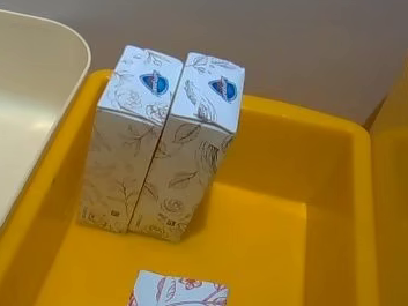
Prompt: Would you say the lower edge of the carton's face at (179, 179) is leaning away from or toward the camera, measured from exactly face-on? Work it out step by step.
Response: Normal (right, down, forward): [-0.11, 0.63, -0.77]
Result: away from the camera

